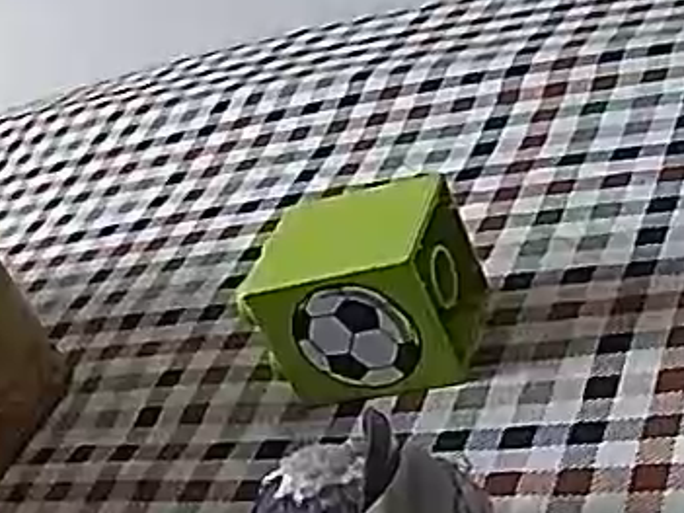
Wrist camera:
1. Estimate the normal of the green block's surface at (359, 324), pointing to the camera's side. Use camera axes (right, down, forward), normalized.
x=-0.24, y=0.57, z=-0.78
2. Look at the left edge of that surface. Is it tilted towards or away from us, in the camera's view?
away from us
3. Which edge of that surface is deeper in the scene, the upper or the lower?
the lower edge
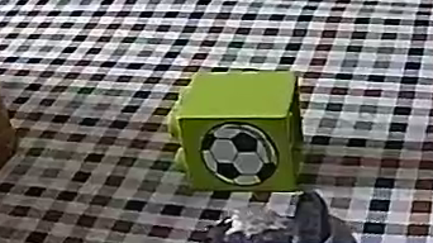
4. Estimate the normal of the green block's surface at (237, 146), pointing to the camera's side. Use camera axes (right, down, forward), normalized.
x=-0.20, y=0.51, z=-0.84
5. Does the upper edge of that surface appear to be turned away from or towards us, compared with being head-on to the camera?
towards us
